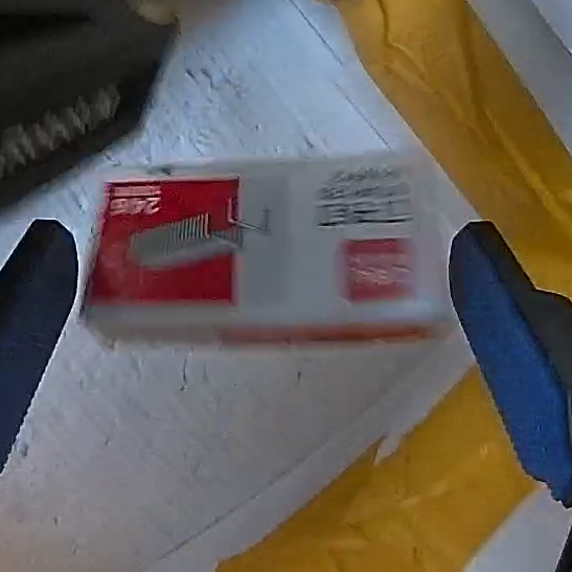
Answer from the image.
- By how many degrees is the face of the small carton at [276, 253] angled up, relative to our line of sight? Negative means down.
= 15
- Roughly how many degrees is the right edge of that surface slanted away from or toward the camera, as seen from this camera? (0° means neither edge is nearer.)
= 5 degrees toward.
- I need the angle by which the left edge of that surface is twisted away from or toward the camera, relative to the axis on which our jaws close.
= 6 degrees away.
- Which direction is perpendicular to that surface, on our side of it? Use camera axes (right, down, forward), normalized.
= (-0.07, -0.20, -0.98)
